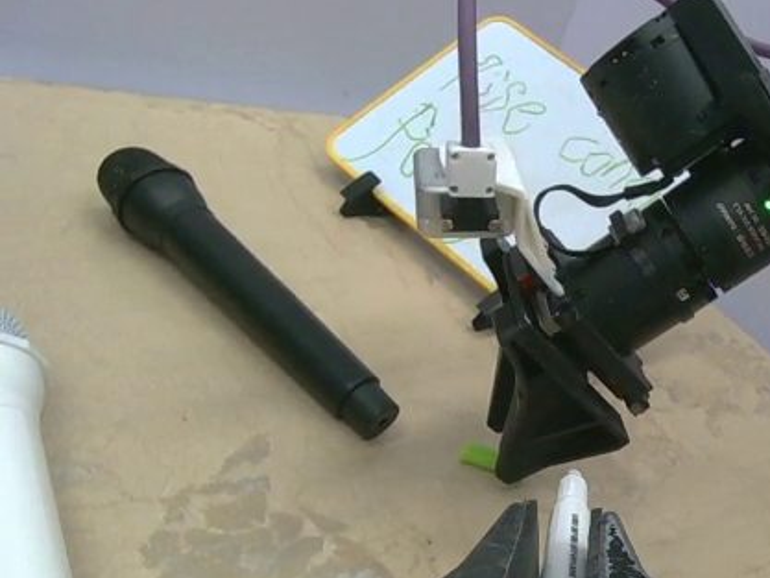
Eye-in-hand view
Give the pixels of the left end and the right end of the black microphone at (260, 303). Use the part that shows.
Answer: (107, 156) and (387, 426)
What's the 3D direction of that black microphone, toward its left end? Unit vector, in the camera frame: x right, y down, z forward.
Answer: (-0.65, -0.61, 0.45)
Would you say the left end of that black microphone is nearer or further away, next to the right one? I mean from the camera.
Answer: further away
